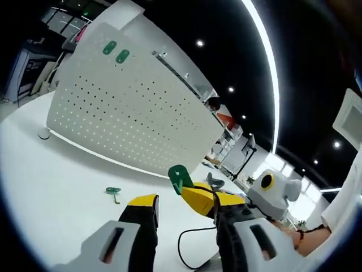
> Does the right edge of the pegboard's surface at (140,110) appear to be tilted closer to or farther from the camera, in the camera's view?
Farther
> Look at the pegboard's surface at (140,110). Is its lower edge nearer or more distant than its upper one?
More distant
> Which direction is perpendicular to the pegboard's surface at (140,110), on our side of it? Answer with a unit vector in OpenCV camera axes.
x=0.48, y=0.45, z=-0.75
